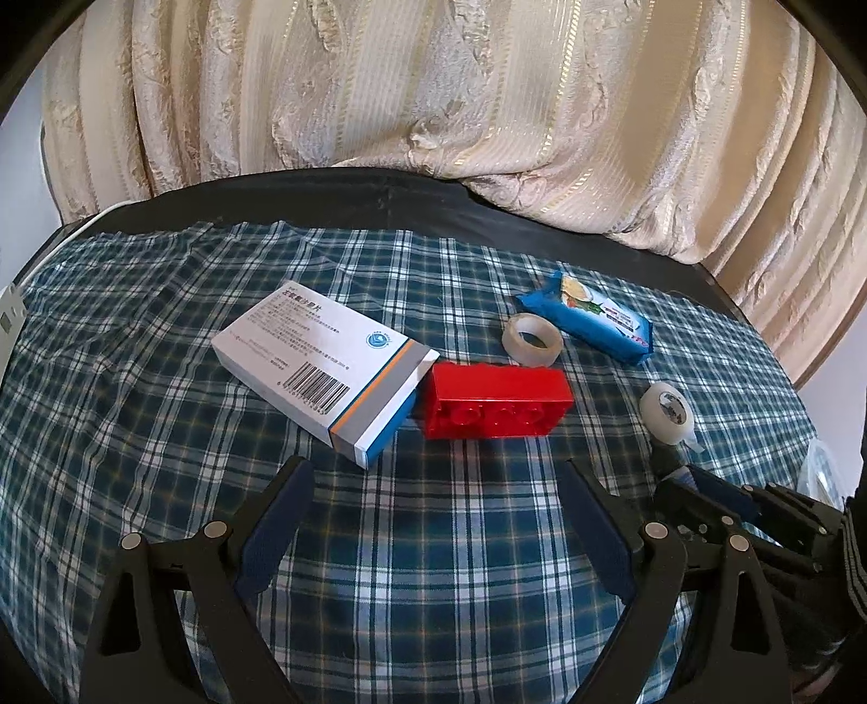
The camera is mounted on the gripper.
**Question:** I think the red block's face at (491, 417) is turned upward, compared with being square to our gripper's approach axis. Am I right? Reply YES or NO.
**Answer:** NO

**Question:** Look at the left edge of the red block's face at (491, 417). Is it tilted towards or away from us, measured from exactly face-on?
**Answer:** Towards us.

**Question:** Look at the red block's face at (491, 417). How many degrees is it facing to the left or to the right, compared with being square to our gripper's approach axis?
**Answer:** 7 degrees to the right.

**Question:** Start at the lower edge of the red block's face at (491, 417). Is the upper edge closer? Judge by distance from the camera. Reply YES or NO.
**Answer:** YES

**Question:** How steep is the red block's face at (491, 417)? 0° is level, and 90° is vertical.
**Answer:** 86 degrees.

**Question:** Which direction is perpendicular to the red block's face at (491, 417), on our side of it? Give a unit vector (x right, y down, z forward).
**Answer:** [0.10, 0.70, -0.71]

